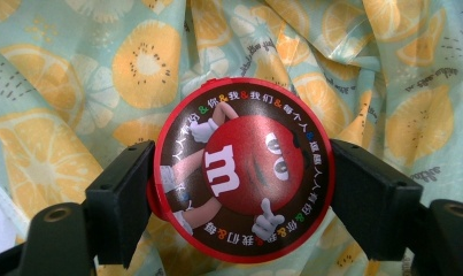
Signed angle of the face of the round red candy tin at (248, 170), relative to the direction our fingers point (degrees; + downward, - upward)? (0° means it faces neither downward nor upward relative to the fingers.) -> -24
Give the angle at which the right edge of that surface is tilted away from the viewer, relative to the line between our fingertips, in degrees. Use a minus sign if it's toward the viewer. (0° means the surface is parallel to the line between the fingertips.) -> 5
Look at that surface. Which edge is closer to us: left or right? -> Left.
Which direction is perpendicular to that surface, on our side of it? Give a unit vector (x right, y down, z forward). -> [0.14, -0.11, -0.98]
